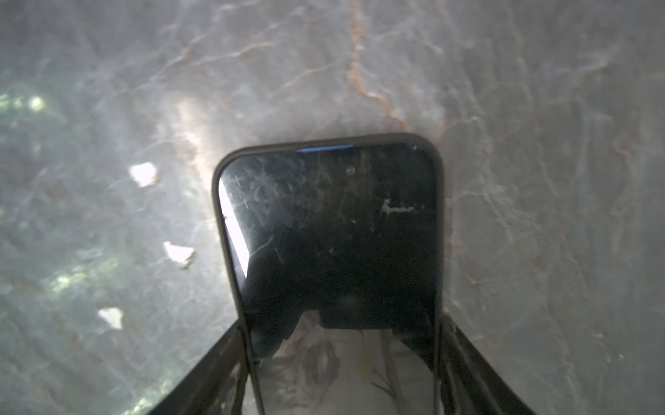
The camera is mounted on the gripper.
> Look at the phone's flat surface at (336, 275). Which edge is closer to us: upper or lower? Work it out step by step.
Normal (right, down, forward): [0.01, 0.23, -0.97]
Result: the upper edge
